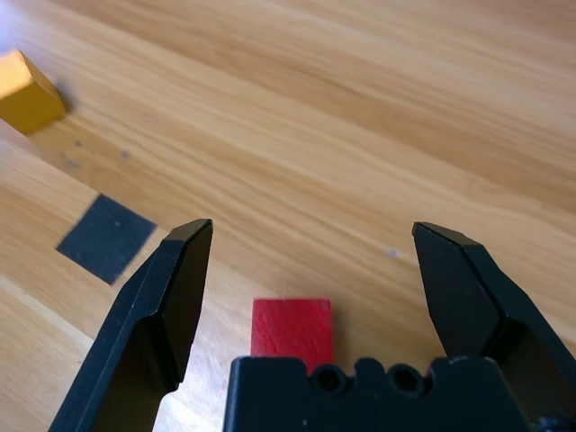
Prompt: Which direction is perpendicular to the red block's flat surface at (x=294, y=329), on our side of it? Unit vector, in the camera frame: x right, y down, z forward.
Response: [-0.07, -0.44, -0.89]

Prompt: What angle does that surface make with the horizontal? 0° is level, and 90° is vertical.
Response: 2°

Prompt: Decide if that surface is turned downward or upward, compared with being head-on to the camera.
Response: Up

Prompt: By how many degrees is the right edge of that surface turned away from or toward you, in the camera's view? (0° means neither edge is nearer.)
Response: Toward by 3°

